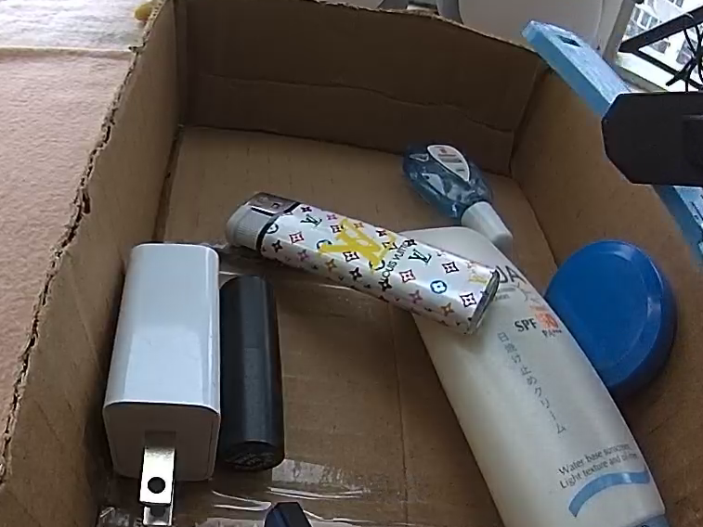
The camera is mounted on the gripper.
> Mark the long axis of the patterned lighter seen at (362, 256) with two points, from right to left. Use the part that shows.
(490, 305) and (230, 214)
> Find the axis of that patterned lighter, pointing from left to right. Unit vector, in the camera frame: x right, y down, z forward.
x=0.89, y=0.30, z=-0.33
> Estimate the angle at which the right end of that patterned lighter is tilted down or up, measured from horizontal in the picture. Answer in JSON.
{"direction": "down", "degrees": 19}
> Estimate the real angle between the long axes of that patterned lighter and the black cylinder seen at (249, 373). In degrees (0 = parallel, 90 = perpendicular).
55°
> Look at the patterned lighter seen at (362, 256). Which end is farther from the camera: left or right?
left
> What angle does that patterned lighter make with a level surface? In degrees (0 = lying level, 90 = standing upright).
13°
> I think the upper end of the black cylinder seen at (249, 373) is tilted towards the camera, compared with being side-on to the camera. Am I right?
no
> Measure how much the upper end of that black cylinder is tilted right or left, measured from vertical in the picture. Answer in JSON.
{"direction": "left", "degrees": 1}
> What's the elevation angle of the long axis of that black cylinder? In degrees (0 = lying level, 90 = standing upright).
1°
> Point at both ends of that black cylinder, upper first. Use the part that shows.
(246, 274) and (251, 472)
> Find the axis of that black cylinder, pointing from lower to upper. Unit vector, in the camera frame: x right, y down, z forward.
x=-0.15, y=-0.71, z=0.69
